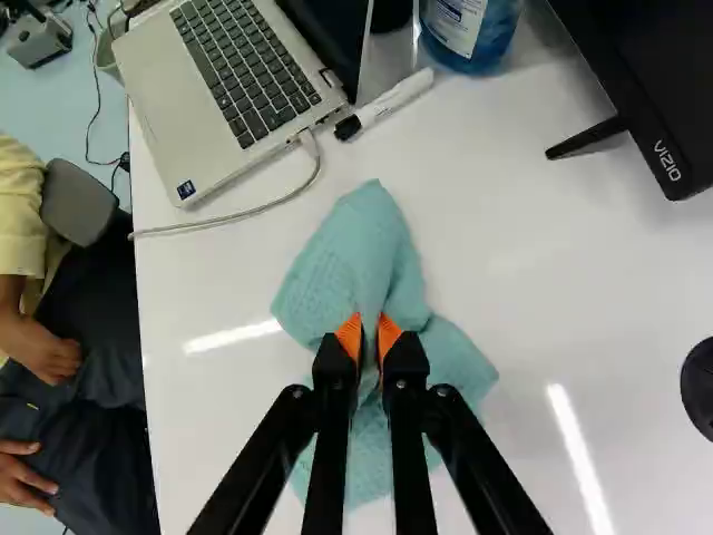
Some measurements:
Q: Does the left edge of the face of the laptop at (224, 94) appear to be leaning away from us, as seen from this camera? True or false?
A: True.
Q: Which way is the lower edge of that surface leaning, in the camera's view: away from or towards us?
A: Towards us.
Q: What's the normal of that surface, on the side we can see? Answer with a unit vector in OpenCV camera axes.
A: [-0.16, -0.24, -0.96]
